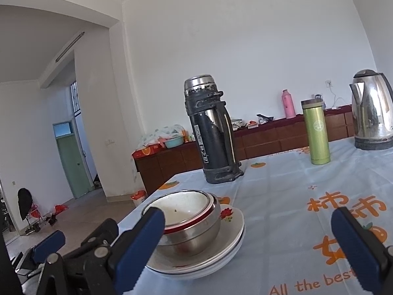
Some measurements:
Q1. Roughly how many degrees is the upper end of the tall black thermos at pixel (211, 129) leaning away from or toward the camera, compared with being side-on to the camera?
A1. 2 deg toward the camera

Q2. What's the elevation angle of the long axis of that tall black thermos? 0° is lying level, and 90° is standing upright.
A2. 89 deg

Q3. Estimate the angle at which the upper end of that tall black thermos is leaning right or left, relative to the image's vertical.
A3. 14 deg left

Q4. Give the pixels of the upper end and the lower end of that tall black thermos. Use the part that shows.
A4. (199, 75) and (225, 183)

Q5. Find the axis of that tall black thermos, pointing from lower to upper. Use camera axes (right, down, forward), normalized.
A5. [-0.26, -0.96, -0.10]

